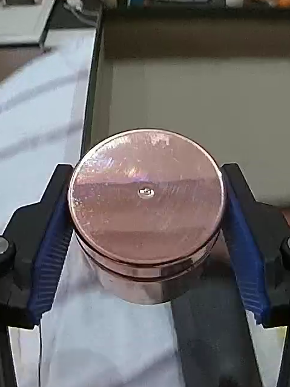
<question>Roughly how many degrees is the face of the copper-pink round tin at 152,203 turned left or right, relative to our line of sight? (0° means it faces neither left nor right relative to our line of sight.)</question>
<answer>left by 1°</answer>
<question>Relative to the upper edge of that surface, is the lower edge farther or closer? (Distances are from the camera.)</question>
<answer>closer</answer>
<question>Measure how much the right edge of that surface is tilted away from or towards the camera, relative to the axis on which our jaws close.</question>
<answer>towards by 3°</answer>
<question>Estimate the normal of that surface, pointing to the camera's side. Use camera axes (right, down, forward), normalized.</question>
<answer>(-0.03, -0.37, -0.93)</answer>
